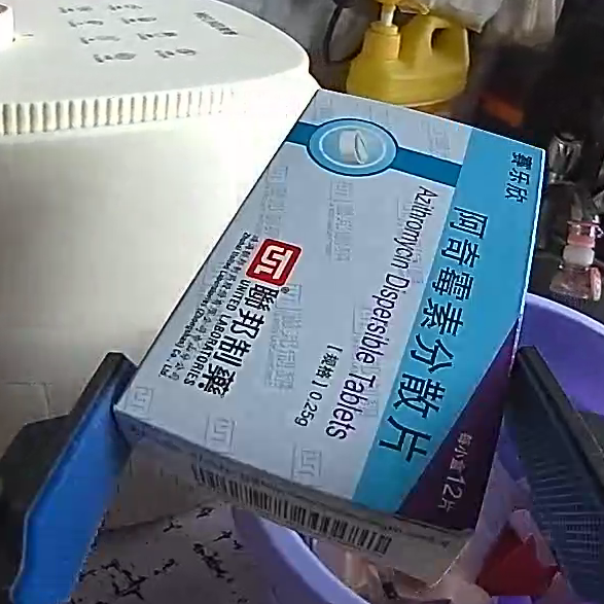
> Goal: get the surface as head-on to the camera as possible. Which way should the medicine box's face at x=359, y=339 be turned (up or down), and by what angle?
turn it down by 31 degrees
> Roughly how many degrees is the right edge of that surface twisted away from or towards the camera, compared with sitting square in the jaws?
away from the camera by 3 degrees
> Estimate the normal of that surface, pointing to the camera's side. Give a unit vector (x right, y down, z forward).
x=0.04, y=-0.55, z=-0.83
